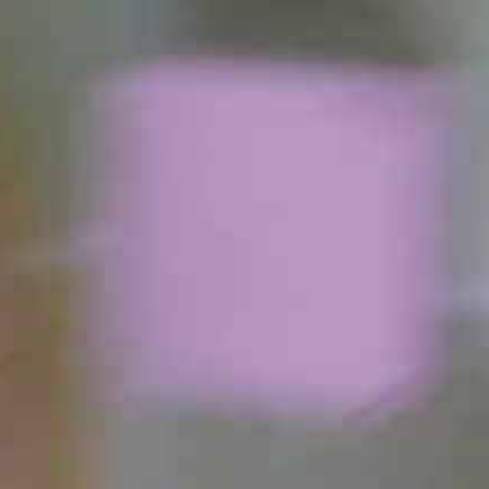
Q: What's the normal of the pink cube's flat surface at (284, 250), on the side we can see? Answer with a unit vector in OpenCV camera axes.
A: [-0.28, 0.21, -0.94]
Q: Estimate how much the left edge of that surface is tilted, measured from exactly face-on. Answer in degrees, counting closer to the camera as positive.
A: -15
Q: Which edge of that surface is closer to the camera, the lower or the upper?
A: the upper edge
